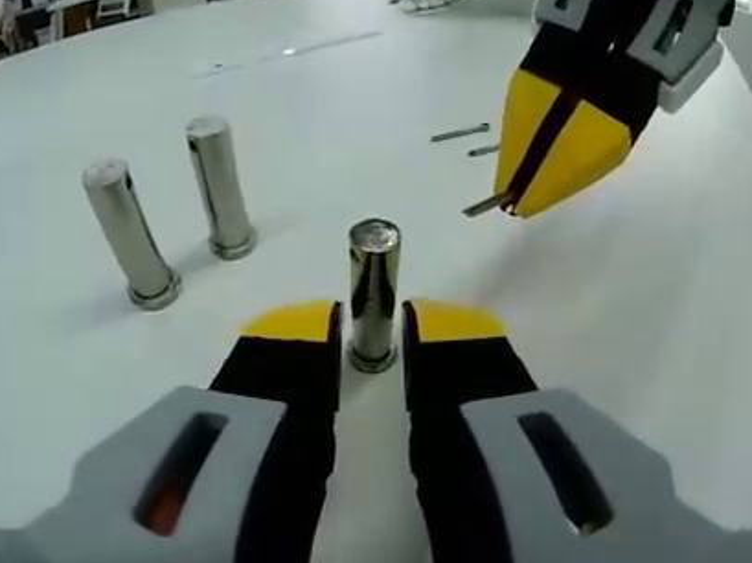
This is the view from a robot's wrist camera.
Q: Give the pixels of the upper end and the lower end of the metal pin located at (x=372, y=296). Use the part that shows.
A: (x=374, y=219) and (x=370, y=372)
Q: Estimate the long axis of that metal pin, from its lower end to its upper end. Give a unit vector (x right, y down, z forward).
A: x=0.02, y=-0.65, z=-0.76
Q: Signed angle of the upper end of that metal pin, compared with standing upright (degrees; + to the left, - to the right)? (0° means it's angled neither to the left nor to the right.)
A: 0
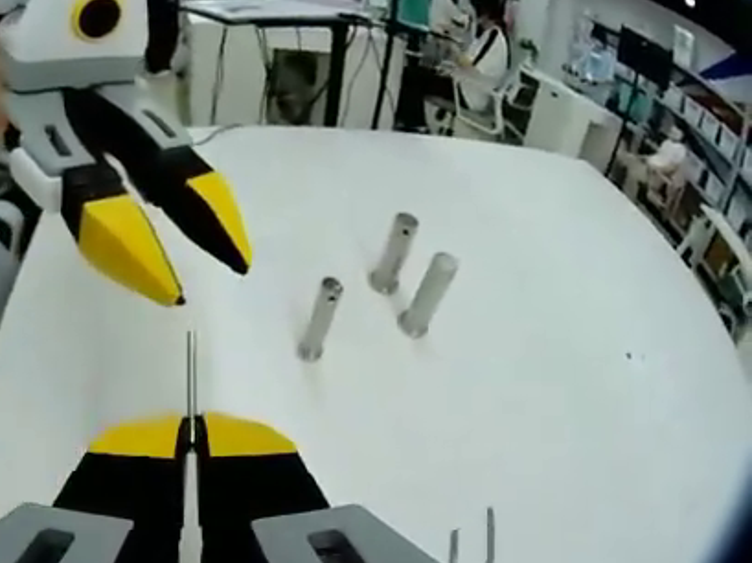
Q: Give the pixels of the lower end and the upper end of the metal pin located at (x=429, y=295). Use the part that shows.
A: (x=408, y=335) and (x=449, y=255)
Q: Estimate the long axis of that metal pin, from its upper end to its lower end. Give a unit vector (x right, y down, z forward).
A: x=-0.29, y=0.73, z=0.62
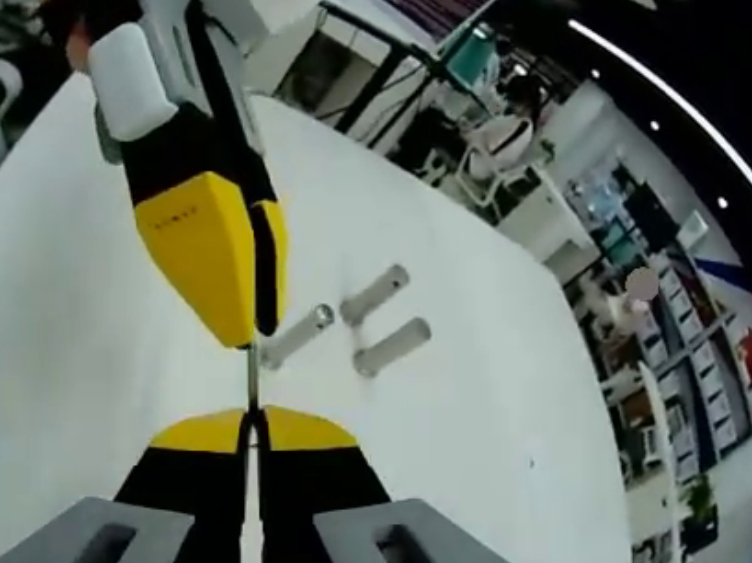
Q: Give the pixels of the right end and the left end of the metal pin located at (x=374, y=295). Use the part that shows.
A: (x=405, y=270) and (x=343, y=319)
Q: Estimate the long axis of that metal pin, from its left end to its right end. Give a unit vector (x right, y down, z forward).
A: x=0.66, y=-0.54, z=-0.52
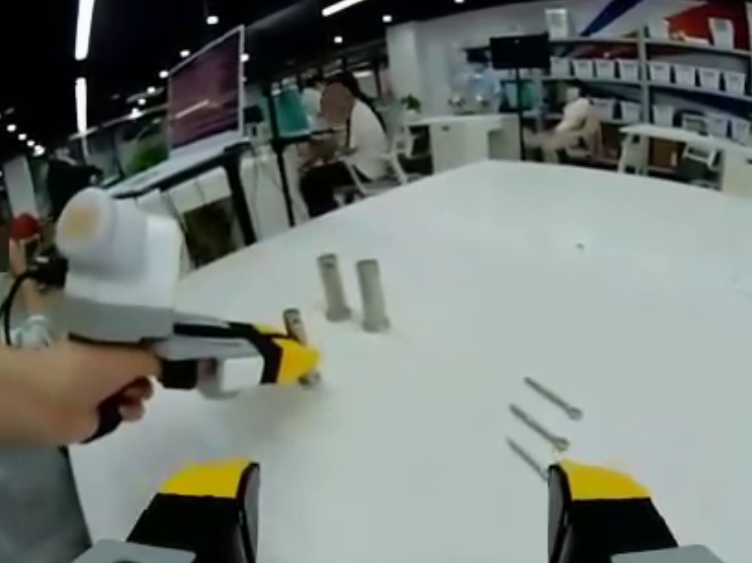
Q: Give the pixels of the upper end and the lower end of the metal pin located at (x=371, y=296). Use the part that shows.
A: (x=366, y=259) and (x=377, y=332)
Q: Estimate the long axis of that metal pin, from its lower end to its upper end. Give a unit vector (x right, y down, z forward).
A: x=-0.12, y=-0.90, z=-0.41
